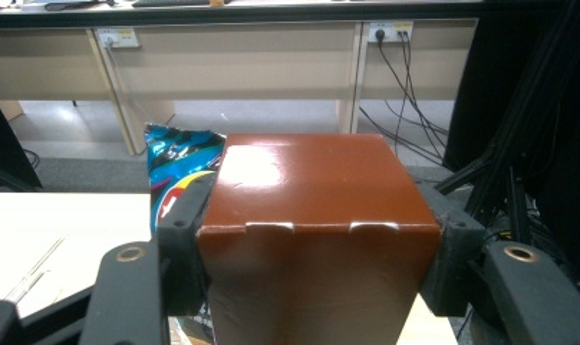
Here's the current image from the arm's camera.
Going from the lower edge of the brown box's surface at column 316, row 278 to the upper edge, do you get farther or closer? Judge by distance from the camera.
Closer

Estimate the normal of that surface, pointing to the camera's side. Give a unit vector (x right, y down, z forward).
[0.07, 0.51, -0.86]

